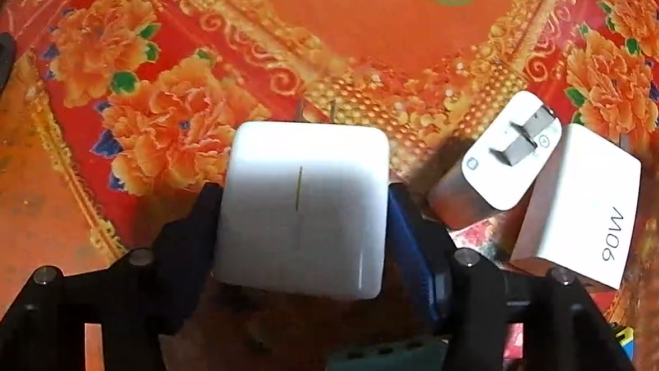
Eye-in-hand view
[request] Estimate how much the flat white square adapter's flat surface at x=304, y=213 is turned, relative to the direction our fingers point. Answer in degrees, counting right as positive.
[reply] -7
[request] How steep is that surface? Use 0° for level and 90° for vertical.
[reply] 1°
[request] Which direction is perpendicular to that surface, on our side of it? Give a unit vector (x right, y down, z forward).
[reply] [0.00, -0.22, -0.98]
